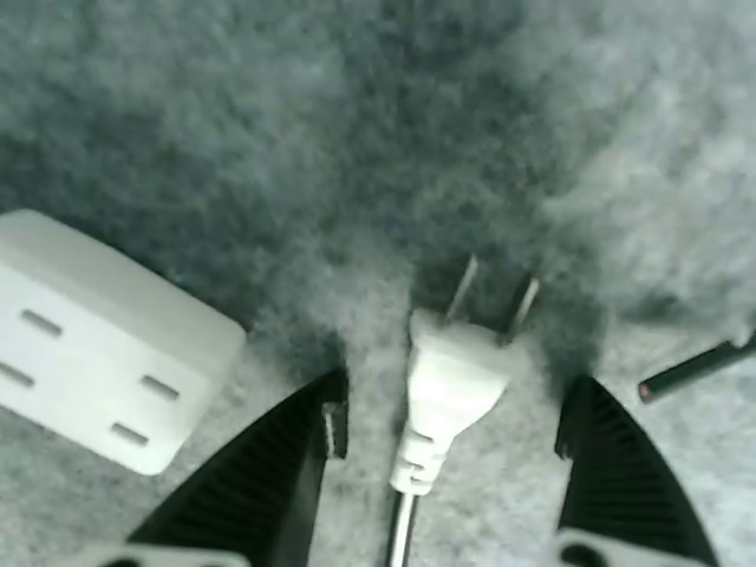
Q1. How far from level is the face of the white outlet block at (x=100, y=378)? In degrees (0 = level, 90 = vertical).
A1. 3°.

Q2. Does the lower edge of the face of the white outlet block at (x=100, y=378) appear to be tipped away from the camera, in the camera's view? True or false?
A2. True.

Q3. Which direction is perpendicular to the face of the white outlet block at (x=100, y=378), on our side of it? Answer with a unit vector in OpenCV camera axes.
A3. x=0.00, y=0.34, z=-0.94

